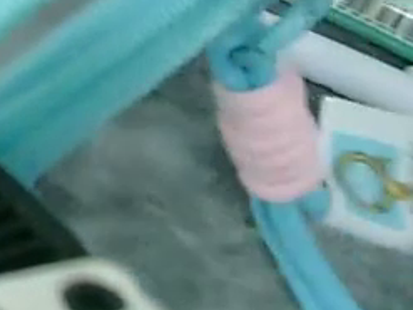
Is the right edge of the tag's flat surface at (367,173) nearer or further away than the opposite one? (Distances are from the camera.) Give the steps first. Normal (right, down, forward): x=0.26, y=-0.38, z=-0.89
Result: further away
